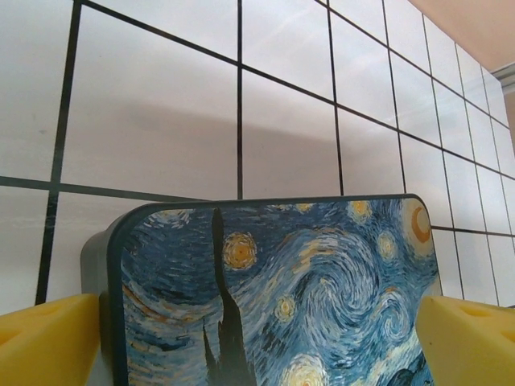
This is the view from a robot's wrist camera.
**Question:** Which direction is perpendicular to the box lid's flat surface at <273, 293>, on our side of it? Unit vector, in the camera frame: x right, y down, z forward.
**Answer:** (0.59, -0.17, -0.79)

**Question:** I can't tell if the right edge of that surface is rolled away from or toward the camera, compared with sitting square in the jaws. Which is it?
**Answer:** away from the camera

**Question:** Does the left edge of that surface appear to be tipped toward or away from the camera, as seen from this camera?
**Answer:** toward the camera

